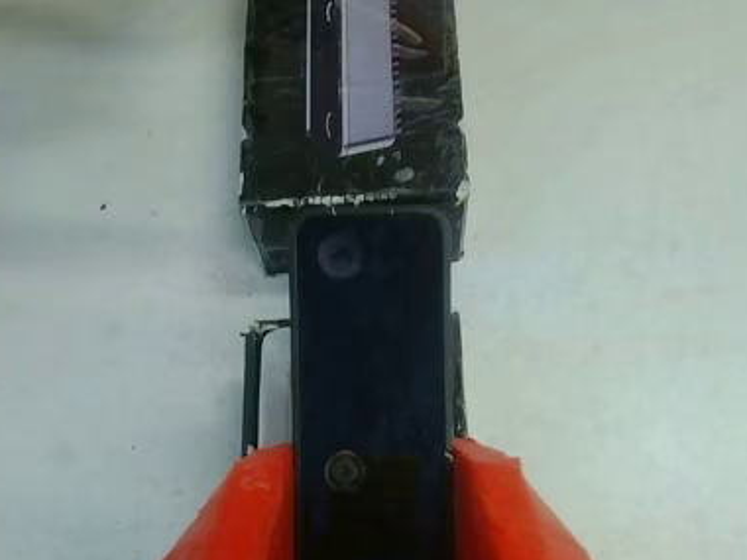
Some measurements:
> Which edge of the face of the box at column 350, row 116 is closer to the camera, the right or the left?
Right
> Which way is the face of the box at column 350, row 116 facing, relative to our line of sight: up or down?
Up
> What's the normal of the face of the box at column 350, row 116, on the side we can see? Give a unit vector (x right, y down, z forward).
[-0.10, -0.57, -0.82]
